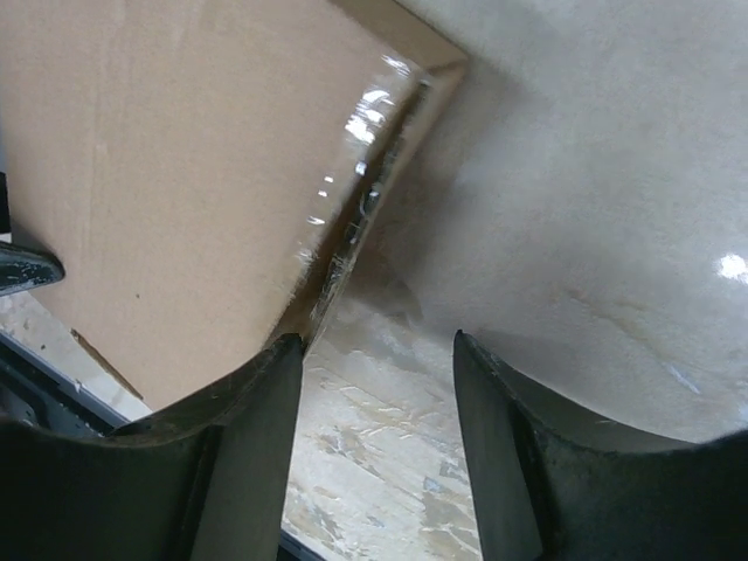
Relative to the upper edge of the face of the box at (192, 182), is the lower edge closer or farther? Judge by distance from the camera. Farther.
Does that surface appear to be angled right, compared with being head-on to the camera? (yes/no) No.
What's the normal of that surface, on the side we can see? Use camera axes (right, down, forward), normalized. x=-0.49, y=0.45, z=-0.75
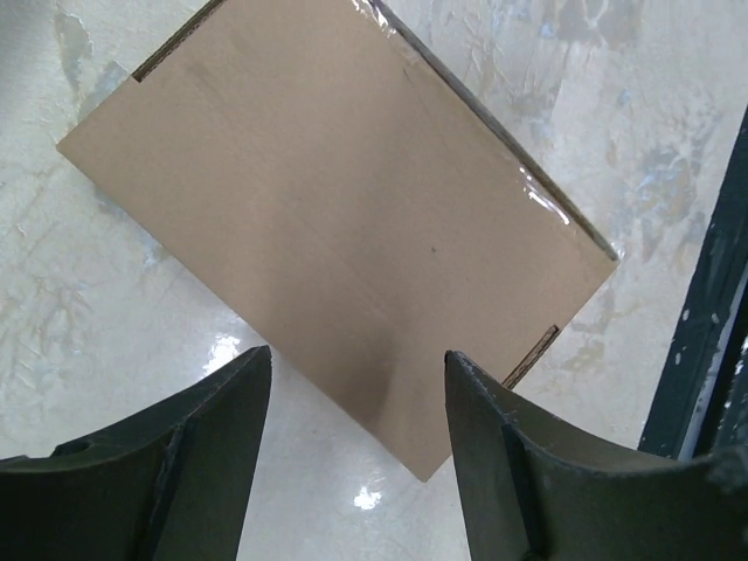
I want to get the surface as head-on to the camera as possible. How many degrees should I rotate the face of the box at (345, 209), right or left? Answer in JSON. {"turn": "left", "degrees": 3}
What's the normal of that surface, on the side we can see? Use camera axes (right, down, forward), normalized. x=0.12, y=0.02, z=-0.99
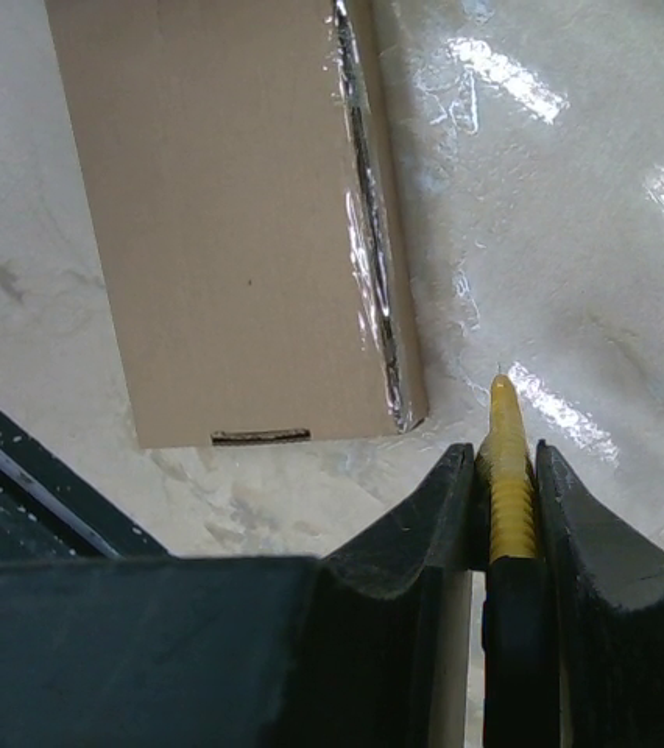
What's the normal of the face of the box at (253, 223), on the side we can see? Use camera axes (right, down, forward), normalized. x=-0.50, y=0.17, z=-0.85
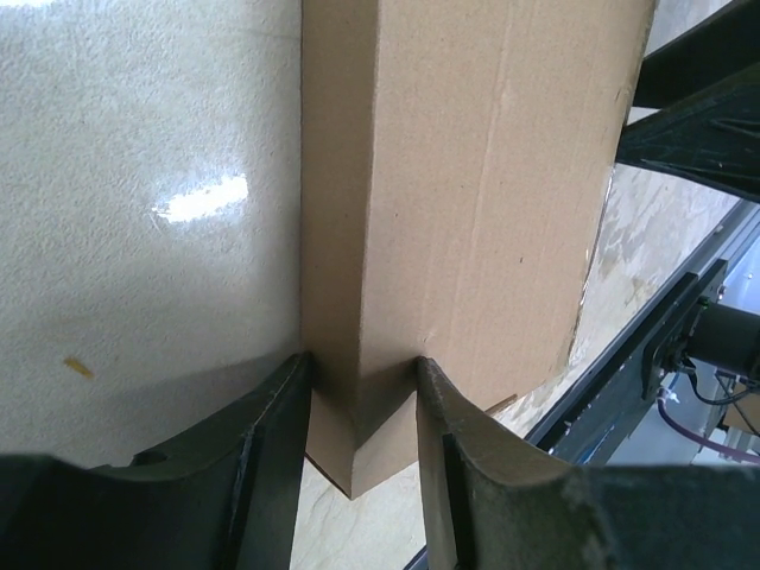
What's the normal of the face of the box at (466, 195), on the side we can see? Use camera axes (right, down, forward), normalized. x=0.64, y=0.34, z=-0.69
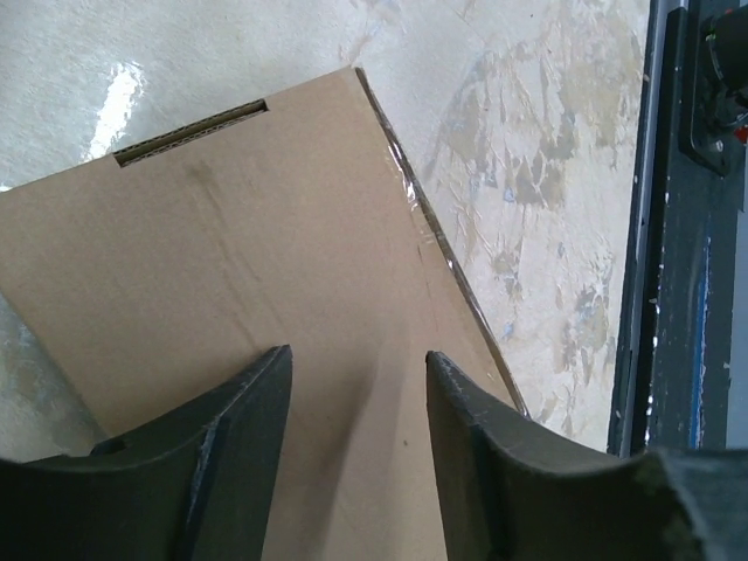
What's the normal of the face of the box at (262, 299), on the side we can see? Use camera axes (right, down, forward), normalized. x=0.52, y=-0.05, z=-0.85
